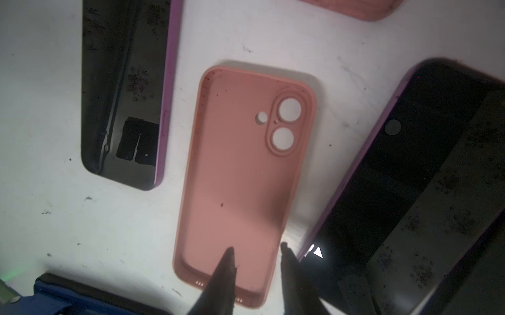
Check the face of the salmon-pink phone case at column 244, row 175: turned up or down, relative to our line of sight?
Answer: down
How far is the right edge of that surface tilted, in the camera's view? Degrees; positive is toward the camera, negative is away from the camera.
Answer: 16
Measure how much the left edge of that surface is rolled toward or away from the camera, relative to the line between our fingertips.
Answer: away from the camera by 12 degrees
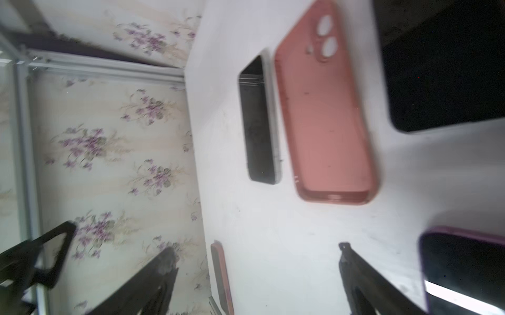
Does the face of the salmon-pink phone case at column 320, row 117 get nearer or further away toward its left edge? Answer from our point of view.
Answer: further away
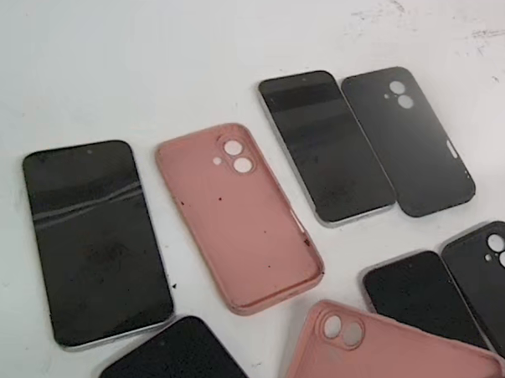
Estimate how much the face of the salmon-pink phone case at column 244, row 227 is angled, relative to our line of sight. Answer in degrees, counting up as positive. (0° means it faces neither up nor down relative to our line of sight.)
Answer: 33
